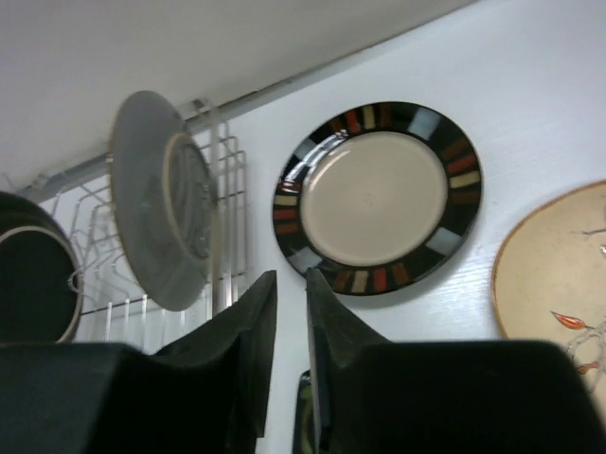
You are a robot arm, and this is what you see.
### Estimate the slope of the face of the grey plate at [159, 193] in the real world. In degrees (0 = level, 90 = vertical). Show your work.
Normal (right, down, forward): (0.92, -0.16, -0.37)
Up: (-0.40, -0.38, -0.83)
Result: 90°

